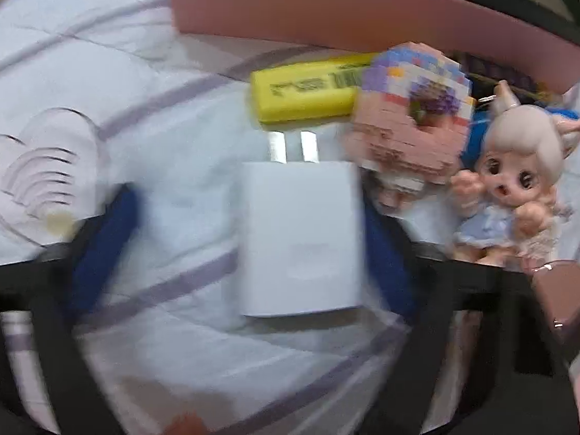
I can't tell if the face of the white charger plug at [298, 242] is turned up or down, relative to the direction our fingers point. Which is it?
Up
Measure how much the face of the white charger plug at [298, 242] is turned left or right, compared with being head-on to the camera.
Right by 9°
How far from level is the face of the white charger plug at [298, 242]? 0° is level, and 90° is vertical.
3°
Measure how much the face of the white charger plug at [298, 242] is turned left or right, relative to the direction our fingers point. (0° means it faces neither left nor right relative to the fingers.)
Left by 3°
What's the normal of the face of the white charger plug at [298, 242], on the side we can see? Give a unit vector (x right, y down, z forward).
[0.13, -0.13, -0.98]
